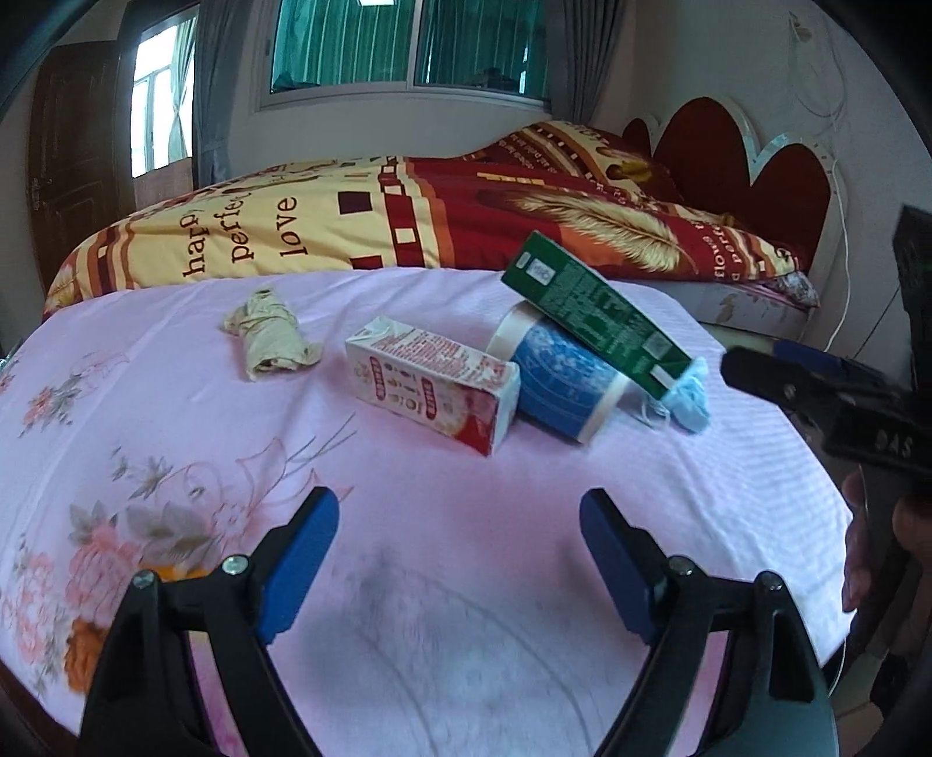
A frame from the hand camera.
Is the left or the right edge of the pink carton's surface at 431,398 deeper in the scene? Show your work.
Normal (right, down, forward): [-0.44, 0.52, -0.73]
Result: Left
